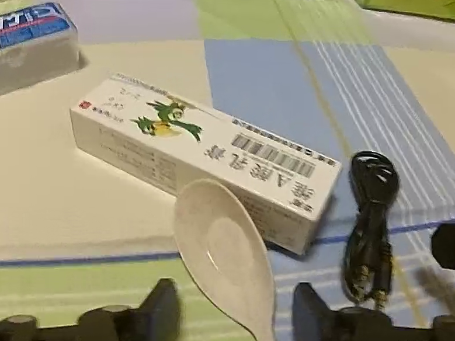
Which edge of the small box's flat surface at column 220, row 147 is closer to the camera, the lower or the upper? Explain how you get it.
Normal (right, down, forward): [0.10, -0.68, -0.73]
Result: Lower

